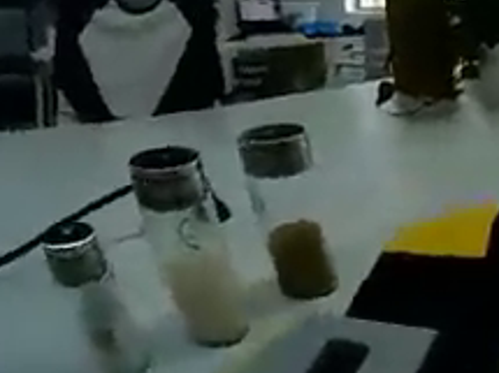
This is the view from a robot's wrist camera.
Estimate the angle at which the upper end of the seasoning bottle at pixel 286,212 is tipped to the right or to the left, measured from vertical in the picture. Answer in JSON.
{"direction": "left", "degrees": 14}

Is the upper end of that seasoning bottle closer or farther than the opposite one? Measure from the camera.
closer

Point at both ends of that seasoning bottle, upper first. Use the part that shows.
269,124 and 312,297

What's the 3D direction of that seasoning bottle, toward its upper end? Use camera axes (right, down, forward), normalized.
[-0.17, -0.94, -0.31]

